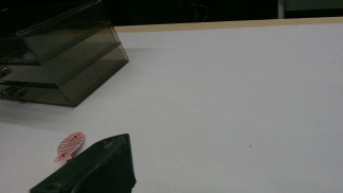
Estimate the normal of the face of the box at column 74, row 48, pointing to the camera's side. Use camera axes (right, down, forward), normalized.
[0.83, 0.05, -0.55]
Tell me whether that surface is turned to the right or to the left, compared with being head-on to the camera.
Right
